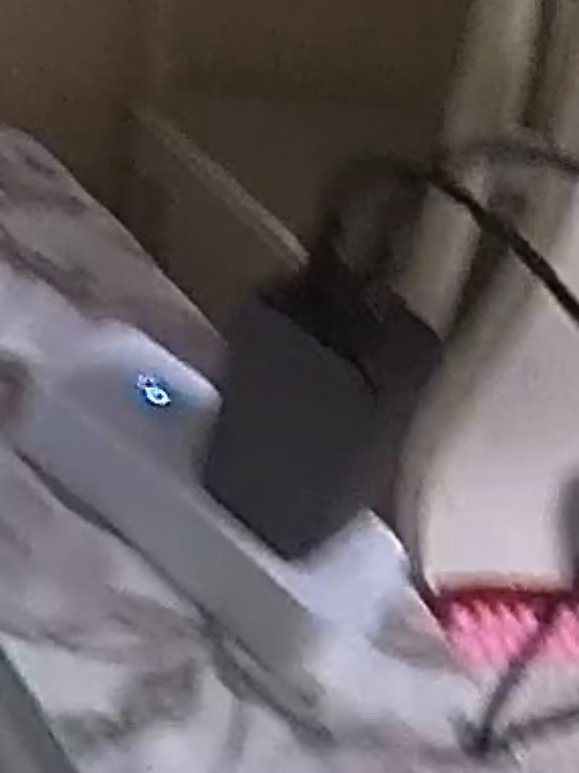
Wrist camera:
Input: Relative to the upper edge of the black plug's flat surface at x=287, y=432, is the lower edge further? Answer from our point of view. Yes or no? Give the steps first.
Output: Normal (right, down, forward): [-0.54, 0.37, -0.76]
Result: Yes.
